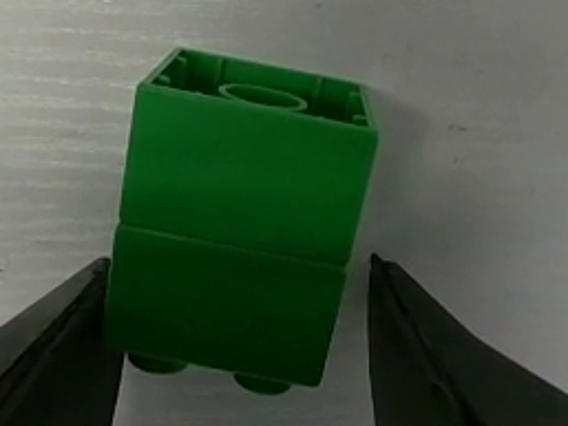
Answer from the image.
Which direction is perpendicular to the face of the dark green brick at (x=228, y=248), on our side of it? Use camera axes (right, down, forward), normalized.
(-0.02, 0.31, -0.95)
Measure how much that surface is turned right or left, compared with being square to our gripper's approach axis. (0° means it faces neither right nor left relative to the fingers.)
1° left.
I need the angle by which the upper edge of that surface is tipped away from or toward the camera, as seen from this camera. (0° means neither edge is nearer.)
21° toward.
